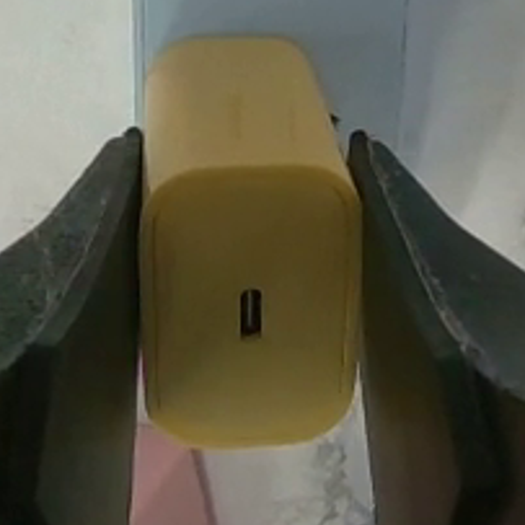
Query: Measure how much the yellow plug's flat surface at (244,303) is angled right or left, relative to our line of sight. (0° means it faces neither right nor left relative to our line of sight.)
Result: 3° right
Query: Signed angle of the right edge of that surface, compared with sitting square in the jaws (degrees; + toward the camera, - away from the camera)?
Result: -3
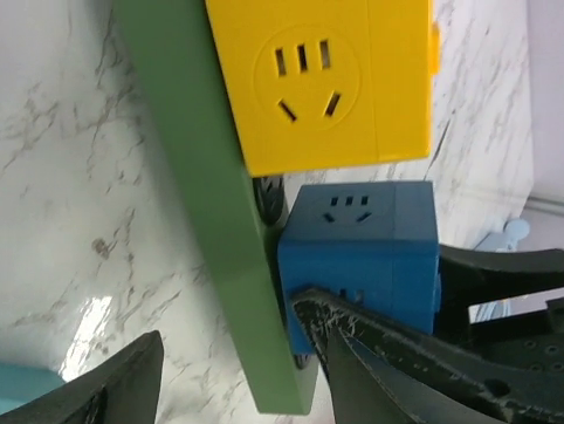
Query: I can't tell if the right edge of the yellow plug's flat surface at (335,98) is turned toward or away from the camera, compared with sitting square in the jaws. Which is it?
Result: toward the camera
